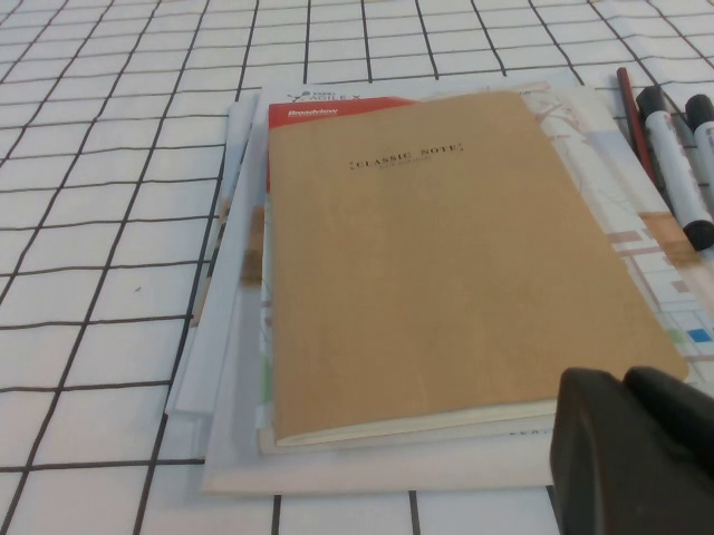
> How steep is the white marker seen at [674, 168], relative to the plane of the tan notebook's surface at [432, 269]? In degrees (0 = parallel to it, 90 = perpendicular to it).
0°
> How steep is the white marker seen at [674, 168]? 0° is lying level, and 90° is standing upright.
0°
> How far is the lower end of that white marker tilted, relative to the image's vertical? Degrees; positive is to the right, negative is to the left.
21
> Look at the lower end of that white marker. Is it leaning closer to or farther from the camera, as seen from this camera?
Closer
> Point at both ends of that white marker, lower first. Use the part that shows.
[706, 248] and [643, 89]
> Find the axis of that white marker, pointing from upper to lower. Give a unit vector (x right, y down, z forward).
(-0.13, 0.66, -0.74)
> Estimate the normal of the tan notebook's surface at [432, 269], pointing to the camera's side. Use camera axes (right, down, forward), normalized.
(-0.08, -0.75, -0.65)
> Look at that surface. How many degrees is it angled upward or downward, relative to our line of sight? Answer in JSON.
{"direction": "up", "degrees": 49}
